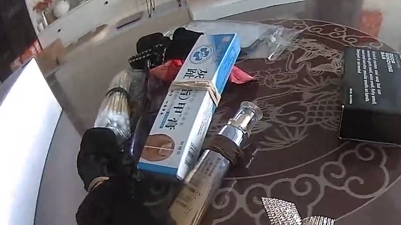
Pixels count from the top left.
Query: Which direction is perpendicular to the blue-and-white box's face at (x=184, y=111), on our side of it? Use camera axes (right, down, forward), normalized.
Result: (-0.37, -0.56, -0.74)
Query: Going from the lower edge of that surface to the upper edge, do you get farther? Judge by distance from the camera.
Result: yep
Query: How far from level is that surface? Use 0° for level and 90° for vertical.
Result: 13 degrees
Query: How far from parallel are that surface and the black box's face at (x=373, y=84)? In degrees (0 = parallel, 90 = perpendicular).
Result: 14 degrees
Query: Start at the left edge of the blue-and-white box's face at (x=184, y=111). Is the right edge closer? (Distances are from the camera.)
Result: yep
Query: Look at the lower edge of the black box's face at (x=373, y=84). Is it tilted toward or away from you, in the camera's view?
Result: toward
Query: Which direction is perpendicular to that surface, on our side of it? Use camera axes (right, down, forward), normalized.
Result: (-0.28, -0.74, -0.61)
